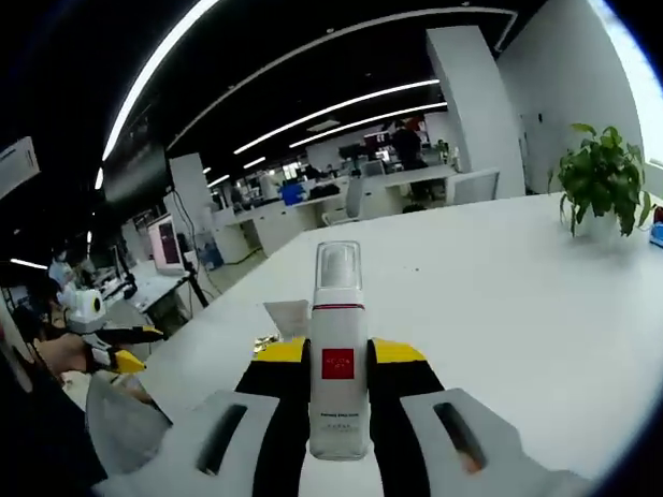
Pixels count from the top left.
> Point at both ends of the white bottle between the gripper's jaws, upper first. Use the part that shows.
(339, 242) and (337, 459)
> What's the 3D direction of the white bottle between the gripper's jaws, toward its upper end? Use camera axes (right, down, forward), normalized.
x=0.02, y=-0.85, z=0.53
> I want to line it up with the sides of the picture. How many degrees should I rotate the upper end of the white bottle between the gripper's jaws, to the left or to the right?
0 degrees
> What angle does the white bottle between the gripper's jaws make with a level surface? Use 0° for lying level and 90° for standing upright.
36 degrees
